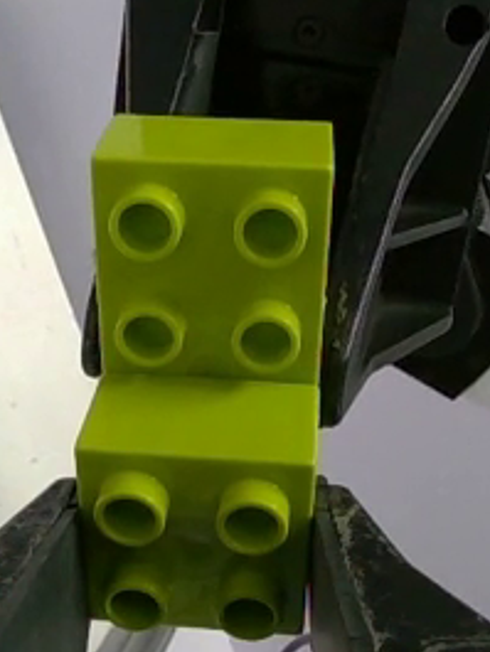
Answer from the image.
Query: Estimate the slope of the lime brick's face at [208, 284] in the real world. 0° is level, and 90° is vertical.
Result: 87°
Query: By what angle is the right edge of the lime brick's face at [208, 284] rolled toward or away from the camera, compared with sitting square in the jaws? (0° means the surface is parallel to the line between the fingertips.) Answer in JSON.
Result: {"direction": "toward", "degrees": 3}
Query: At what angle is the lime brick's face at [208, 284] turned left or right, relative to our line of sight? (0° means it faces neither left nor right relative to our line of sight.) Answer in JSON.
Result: {"direction": "left", "degrees": 5}
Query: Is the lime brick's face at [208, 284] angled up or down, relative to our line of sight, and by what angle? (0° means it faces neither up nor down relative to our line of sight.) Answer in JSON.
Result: {"direction": "down", "degrees": 19}
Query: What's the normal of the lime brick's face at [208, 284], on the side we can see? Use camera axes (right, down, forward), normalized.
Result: [-0.05, 0.37, -0.93]
